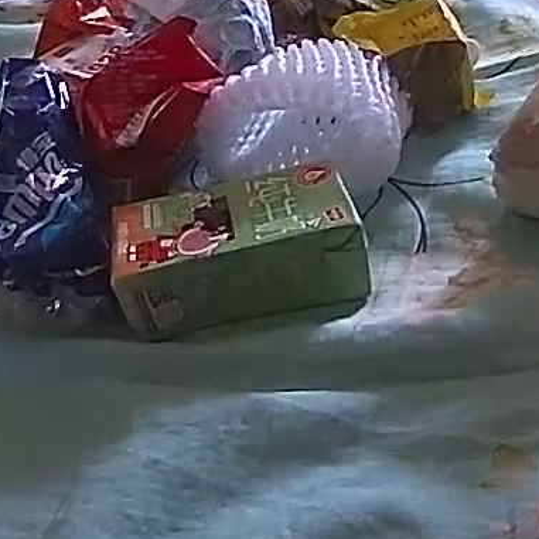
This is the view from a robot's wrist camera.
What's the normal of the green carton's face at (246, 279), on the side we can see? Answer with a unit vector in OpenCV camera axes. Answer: (0.12, 0.47, -0.87)
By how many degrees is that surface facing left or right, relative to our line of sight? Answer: Right by 7 deg.
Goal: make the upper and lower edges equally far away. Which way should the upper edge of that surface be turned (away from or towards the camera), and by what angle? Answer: Turn it away from the camera by 29 deg.
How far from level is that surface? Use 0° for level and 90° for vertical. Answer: 82 deg.
